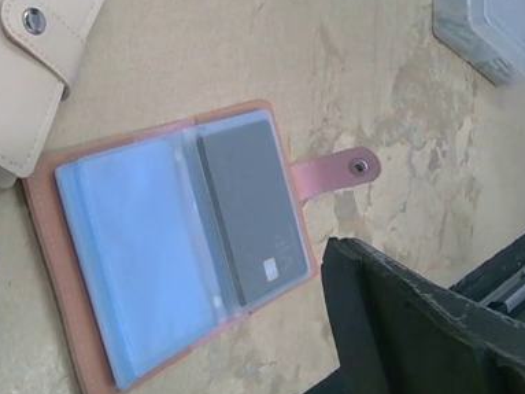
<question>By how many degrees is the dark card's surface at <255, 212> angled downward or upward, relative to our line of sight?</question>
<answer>6° up</answer>
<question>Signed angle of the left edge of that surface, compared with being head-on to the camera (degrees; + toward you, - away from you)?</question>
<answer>45</answer>
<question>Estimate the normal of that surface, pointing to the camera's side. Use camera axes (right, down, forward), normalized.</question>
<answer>(0.71, -0.09, -0.70)</answer>
